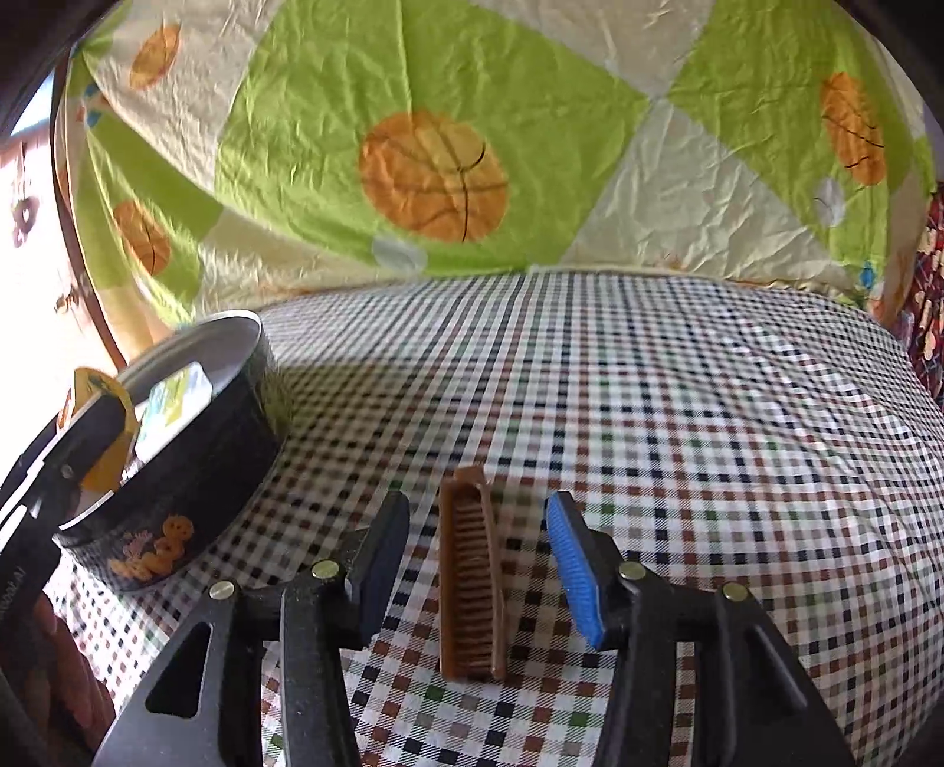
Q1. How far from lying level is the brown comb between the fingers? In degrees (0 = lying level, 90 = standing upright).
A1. 1 degree

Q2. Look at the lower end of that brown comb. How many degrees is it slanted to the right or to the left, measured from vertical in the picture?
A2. right by 2 degrees

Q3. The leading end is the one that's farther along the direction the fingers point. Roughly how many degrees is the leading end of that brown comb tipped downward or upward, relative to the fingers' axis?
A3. up by 24 degrees

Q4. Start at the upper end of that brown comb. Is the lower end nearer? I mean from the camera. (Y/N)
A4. Y

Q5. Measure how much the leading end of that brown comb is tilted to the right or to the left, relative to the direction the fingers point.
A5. left by 3 degrees

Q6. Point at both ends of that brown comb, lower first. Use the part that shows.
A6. (475,682) and (465,468)

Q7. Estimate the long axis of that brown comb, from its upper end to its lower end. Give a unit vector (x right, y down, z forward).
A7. x=0.04, y=0.58, z=-0.81

